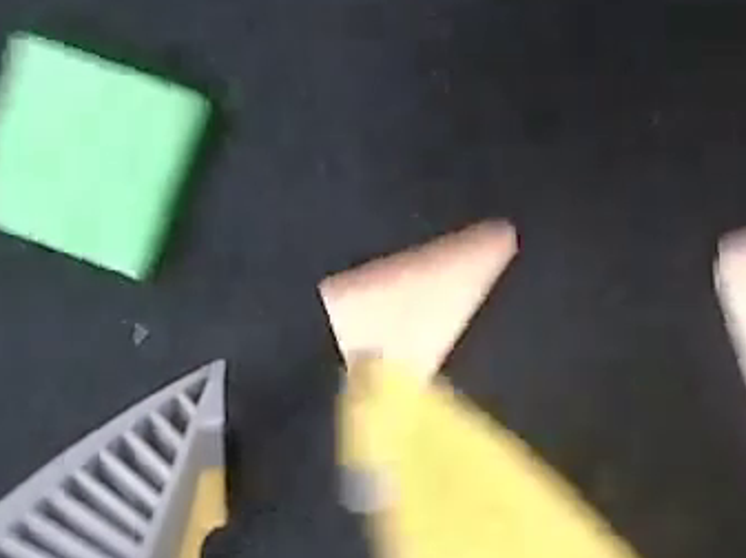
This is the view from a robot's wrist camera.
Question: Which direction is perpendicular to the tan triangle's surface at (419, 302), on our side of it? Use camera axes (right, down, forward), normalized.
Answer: (-0.02, 0.23, -0.97)

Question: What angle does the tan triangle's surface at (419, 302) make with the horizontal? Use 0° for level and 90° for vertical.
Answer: 2°.

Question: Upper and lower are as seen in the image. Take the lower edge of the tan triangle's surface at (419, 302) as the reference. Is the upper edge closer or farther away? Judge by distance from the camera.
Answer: Closer.

